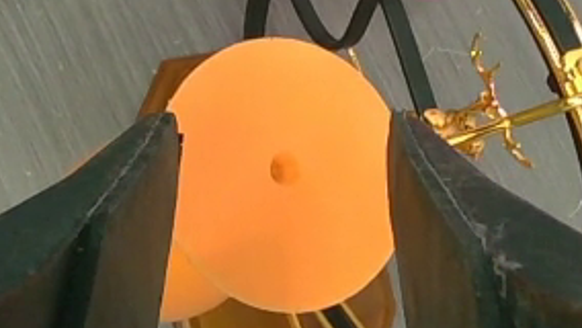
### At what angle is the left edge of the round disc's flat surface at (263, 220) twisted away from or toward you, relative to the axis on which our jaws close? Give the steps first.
Normal (right, down, forward): x=0.36, y=-0.21, z=-0.91
Line between the fingertips: x=1.00, y=0.00, z=-0.01
Result: 21 degrees toward.

